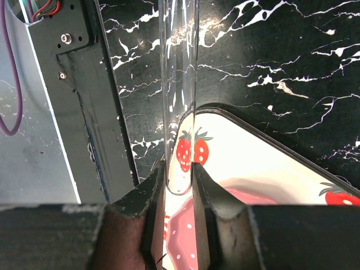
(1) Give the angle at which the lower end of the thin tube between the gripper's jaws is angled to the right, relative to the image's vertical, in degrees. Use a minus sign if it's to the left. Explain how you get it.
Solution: Ends: lower (x=179, y=194); upper (x=179, y=0)
Result: 0
